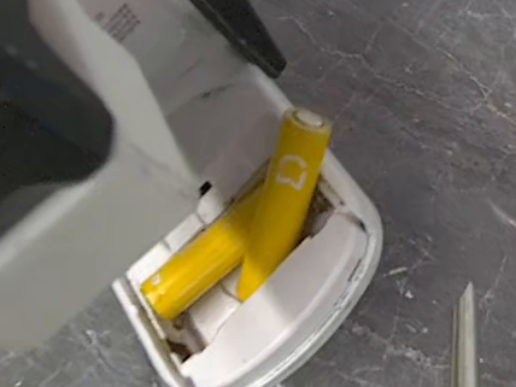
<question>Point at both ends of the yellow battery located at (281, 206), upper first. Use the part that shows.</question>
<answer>(314, 113) and (247, 301)</answer>
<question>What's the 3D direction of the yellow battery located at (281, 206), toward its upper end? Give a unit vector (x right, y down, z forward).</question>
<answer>(0.32, -0.90, -0.28)</answer>
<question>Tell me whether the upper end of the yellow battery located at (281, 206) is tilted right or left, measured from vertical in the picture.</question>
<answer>right</answer>
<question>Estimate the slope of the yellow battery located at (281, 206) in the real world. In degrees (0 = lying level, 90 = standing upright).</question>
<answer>42 deg</answer>
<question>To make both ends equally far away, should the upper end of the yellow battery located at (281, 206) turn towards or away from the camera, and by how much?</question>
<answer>turn it 17 deg away from the camera</answer>
